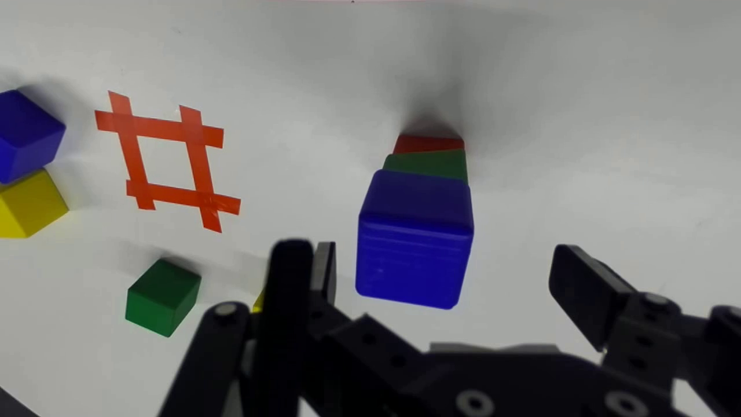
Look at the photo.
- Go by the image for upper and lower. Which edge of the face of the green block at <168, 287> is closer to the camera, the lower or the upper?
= lower
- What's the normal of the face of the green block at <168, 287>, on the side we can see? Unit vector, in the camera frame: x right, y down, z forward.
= x=0.39, y=-0.73, z=-0.57
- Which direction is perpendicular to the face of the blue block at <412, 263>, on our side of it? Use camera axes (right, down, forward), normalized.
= x=-0.16, y=0.51, z=-0.84
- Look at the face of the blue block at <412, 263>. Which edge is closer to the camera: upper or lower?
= upper
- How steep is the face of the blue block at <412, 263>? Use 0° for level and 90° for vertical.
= 0 degrees
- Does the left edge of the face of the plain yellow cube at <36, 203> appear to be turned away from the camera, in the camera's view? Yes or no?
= no
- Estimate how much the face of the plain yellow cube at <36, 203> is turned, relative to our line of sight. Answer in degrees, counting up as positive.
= 1
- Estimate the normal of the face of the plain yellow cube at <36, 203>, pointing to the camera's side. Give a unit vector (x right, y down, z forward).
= x=0.98, y=-0.01, z=-0.19
